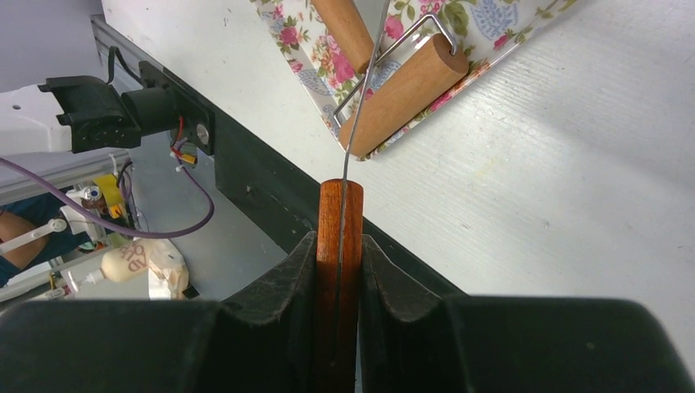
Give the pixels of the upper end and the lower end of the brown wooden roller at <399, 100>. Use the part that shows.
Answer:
<454, 43> and <351, 152>
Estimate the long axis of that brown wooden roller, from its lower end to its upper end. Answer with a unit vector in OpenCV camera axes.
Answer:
x=0.49, y=-0.43, z=-0.76
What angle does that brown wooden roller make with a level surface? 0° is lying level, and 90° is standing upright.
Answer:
1 degree
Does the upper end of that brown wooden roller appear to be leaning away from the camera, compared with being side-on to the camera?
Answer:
nope
